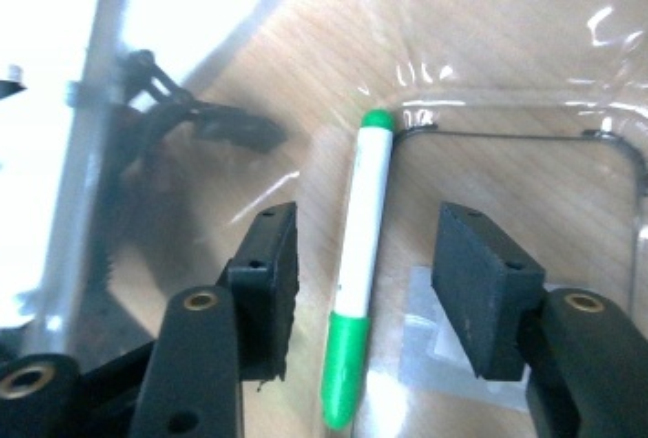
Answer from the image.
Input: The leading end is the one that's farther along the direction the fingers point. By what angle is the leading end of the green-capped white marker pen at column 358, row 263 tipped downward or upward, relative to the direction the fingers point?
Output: upward by 69 deg
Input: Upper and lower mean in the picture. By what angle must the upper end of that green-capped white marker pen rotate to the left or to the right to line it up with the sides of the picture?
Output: turn it to the left by 7 deg
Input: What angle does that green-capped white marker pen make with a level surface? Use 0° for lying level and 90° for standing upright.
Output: 1 deg
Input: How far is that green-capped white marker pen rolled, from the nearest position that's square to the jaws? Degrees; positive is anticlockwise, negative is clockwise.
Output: -8
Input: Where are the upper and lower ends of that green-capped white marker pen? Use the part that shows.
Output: column 378, row 109 and column 336, row 428
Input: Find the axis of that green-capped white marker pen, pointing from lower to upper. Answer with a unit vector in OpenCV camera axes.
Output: (0.13, -0.99, 0.06)
